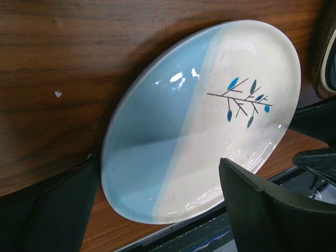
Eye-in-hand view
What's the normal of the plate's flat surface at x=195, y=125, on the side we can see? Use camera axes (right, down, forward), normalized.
[0.45, 0.50, -0.74]
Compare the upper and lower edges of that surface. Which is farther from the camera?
The lower edge
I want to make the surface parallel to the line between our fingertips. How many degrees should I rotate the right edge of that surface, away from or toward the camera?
Turn it toward the camera by 27 degrees
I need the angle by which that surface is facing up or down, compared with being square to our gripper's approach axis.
Up by 14 degrees
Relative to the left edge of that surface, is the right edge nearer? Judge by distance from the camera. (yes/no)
No
